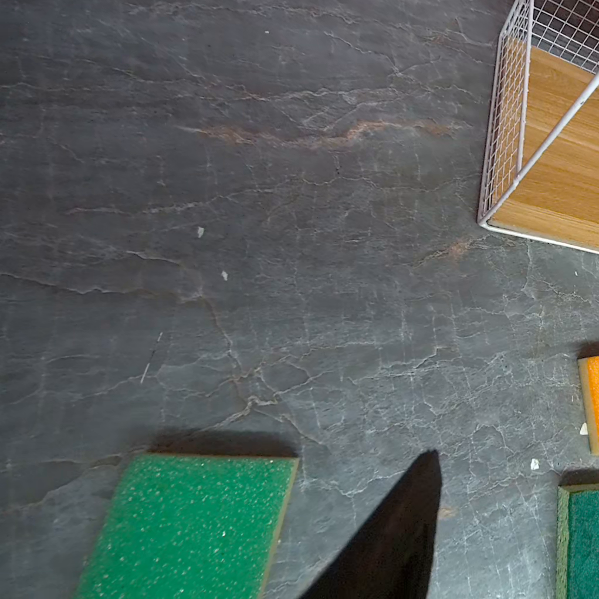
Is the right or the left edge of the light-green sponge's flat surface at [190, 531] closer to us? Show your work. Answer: Normal (right, down, forward): [-0.07, -0.22, -0.97]
Result: the right edge
